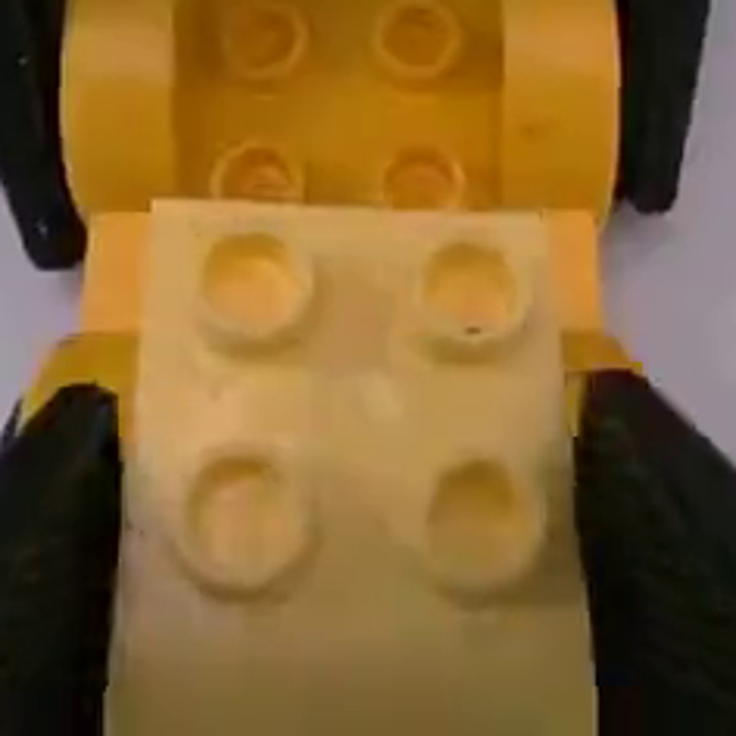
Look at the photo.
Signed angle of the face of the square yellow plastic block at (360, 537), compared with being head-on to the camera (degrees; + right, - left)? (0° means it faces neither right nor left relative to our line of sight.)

4

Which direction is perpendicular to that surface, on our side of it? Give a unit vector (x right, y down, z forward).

[0.07, -0.17, -0.98]

